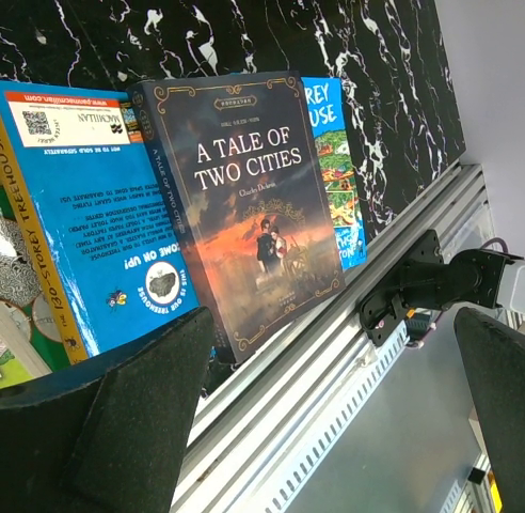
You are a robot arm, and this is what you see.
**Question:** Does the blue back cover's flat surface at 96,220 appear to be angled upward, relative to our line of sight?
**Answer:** Yes

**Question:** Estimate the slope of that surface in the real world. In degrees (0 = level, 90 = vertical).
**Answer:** 18 degrees

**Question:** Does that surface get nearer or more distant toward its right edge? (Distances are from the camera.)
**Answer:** More distant

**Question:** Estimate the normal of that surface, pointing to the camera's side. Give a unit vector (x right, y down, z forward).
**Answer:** [0.80, -0.10, -0.59]

